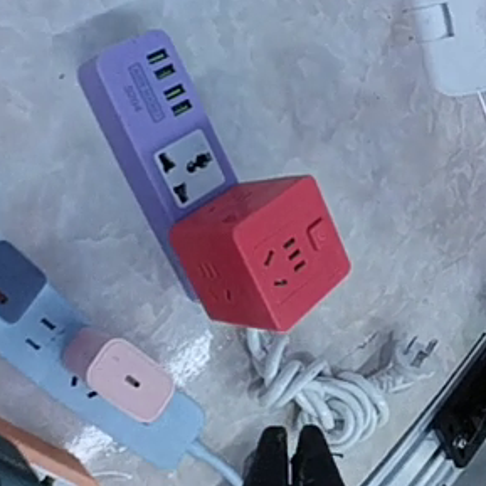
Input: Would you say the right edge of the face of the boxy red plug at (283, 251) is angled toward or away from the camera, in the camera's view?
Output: Away.
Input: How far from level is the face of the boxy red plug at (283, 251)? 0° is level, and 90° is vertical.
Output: 3 degrees.
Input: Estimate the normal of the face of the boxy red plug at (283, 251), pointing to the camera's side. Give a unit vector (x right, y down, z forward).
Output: [0.59, -0.01, -0.81]
